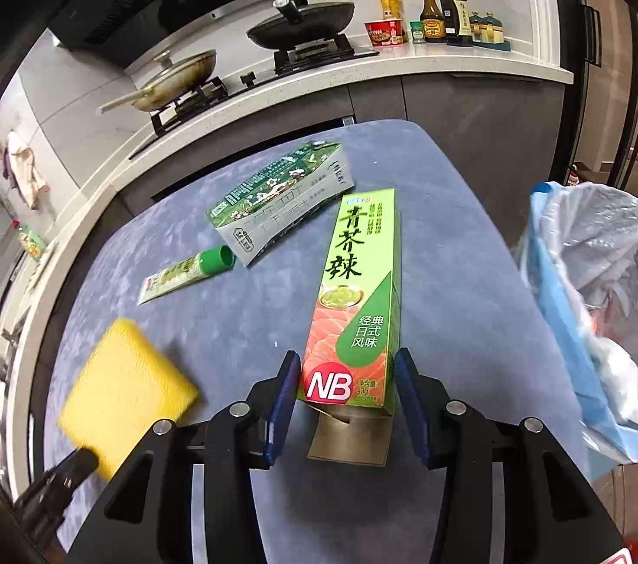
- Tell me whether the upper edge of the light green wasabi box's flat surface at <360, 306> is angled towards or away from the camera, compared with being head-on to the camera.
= Away from the camera
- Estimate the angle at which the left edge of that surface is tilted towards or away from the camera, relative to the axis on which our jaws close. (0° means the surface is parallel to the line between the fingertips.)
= 14° away from the camera
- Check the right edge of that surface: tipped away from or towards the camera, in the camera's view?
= Towards the camera
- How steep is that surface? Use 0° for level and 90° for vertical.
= 3°
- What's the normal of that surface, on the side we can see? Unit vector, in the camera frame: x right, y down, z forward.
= [-0.32, -0.61, -0.72]
